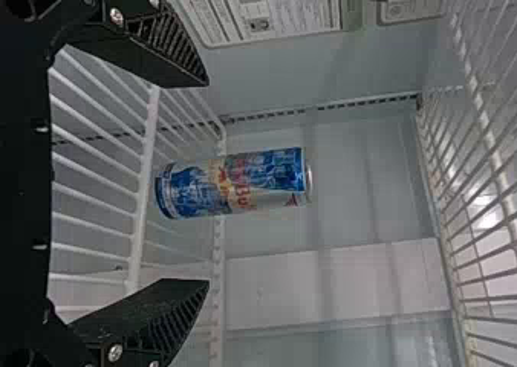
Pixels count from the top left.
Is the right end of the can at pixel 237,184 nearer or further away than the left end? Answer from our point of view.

nearer

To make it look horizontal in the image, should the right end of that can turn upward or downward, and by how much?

turn it downward by 6°

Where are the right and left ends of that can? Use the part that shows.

311,176 and 155,194

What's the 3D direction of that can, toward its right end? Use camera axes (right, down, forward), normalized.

[0.97, -0.11, -0.23]

